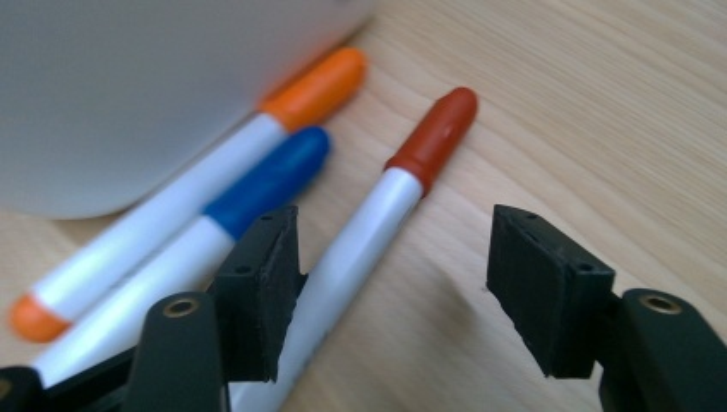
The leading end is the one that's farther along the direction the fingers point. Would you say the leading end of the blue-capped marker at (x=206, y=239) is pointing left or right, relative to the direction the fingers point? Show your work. Ends: right (x=327, y=135); left (x=41, y=382)
Axis, left to right (right, down, forward): x=0.65, y=-0.66, z=0.38
Fingers: x=-0.01, y=-0.31, z=0.95
Result: Right.
